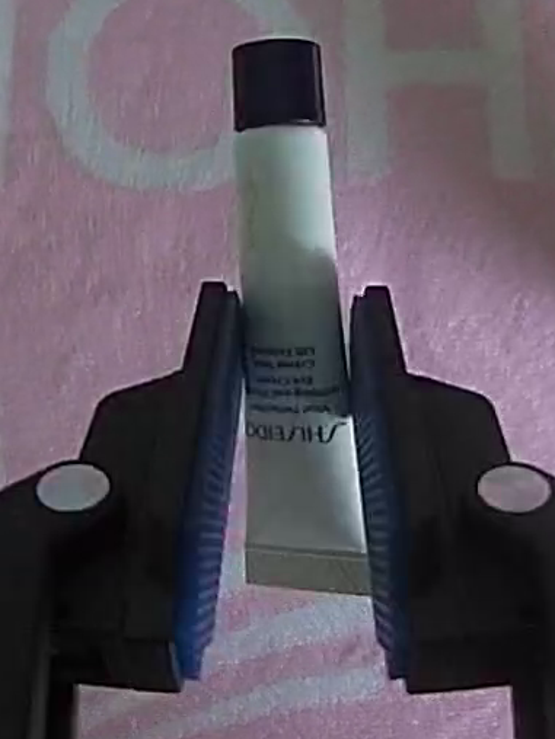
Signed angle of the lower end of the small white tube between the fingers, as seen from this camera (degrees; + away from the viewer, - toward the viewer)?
12
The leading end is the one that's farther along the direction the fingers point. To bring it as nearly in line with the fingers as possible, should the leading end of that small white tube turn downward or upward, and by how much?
Turn it downward by 72 deg
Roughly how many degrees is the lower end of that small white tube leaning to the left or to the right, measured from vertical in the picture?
To the right by 4 deg
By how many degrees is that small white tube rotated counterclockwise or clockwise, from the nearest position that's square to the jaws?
Counterclockwise by 4 deg
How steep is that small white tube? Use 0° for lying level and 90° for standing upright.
13 deg
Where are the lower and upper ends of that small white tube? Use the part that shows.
column 312, row 598 and column 274, row 39
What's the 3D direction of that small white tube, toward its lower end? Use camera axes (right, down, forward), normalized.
(0.07, 0.97, 0.24)
